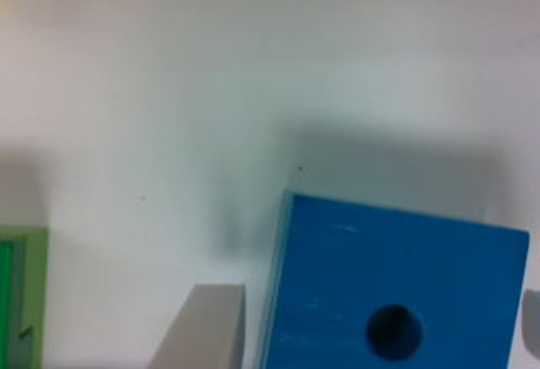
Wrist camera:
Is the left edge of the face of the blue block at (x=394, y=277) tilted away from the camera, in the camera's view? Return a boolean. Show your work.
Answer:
Normal (right, down, forward): [0.08, 0.06, -0.99]
Result: false
